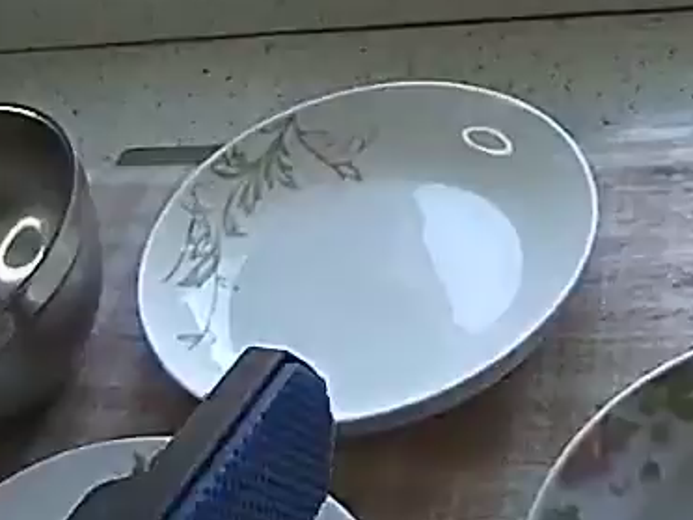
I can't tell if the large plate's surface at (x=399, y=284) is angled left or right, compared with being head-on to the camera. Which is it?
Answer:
Left
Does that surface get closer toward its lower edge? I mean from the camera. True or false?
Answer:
True
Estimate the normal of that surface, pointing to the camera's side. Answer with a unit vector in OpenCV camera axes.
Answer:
x=-0.26, y=-0.70, z=-0.67
